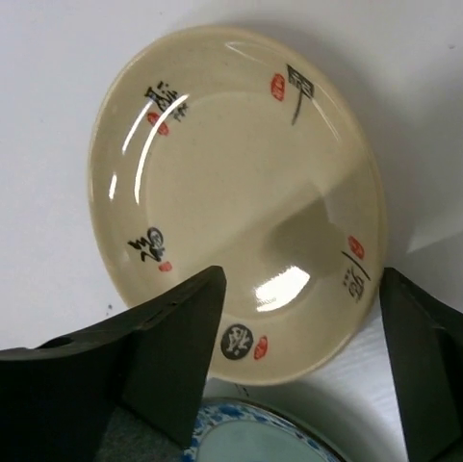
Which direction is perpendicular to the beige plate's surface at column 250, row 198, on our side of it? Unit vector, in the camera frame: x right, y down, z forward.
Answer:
x=-0.60, y=0.22, z=-0.77
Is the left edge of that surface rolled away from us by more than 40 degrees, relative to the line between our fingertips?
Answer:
no
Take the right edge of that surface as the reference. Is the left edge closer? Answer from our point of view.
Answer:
no
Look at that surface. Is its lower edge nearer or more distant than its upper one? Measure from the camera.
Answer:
more distant
